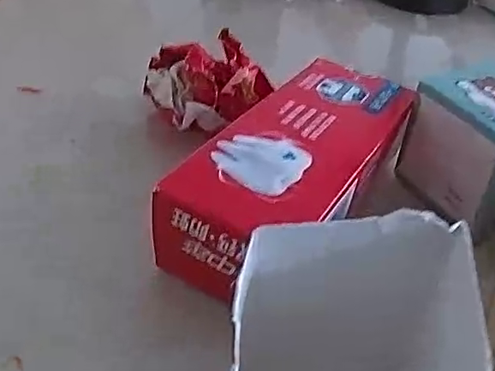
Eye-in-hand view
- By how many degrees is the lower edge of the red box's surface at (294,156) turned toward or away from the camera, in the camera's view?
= Toward by 52°.
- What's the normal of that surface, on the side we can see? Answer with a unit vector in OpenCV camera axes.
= (0.02, -0.76, -0.66)
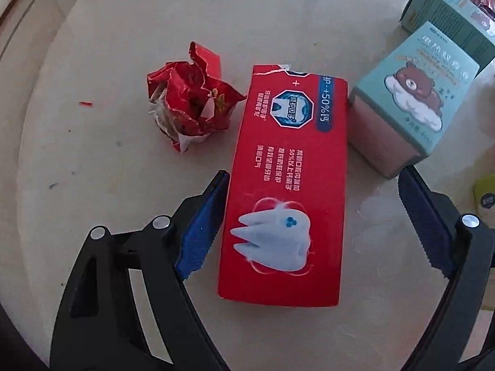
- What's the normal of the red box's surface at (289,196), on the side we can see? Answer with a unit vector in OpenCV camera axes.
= (-0.11, -0.22, -0.97)
